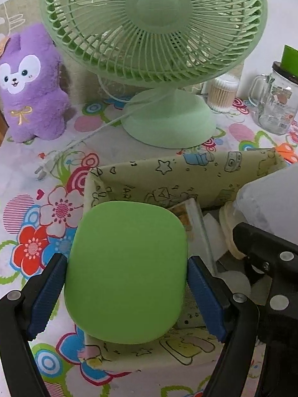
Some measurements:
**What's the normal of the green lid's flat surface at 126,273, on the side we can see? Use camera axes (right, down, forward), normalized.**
[0.09, -0.43, -0.90]

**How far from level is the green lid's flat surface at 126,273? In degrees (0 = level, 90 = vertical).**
7 deg

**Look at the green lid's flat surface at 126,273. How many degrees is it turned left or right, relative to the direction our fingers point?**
2 deg left

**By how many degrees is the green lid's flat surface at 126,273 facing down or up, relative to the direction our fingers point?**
39 deg up

